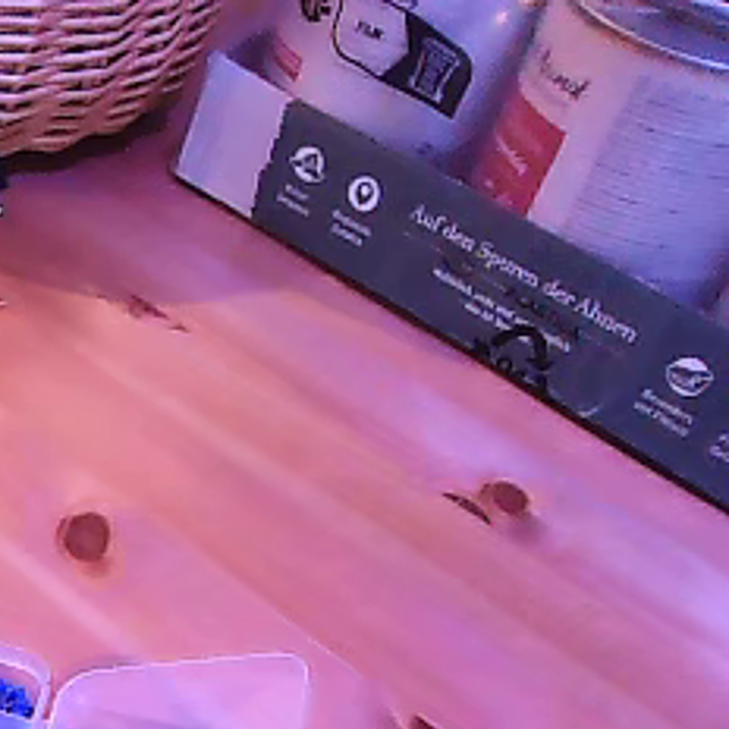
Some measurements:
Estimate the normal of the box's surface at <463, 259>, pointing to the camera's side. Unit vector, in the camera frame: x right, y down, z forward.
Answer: (-0.54, 0.27, -0.80)
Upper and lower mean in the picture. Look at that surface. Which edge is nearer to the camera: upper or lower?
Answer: The upper edge.
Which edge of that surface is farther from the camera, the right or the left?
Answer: The left edge.
